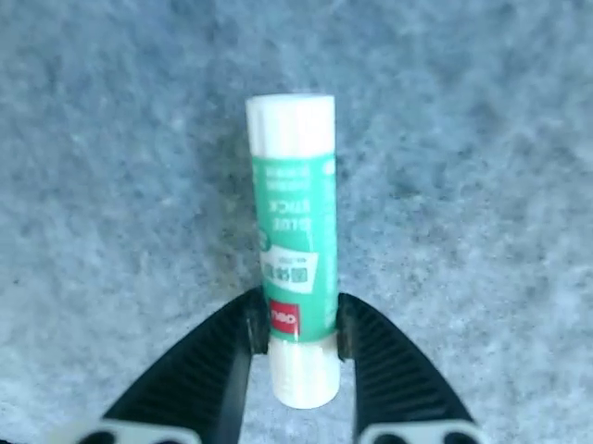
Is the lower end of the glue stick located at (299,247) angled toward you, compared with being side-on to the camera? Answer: No
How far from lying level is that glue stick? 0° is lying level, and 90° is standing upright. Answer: 3°
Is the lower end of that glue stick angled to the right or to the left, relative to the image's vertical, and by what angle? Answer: Right by 4°
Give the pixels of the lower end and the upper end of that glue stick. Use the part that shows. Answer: (311,408) and (287,93)
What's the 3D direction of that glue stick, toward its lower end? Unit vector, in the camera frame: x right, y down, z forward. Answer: (0.07, 0.92, 0.39)
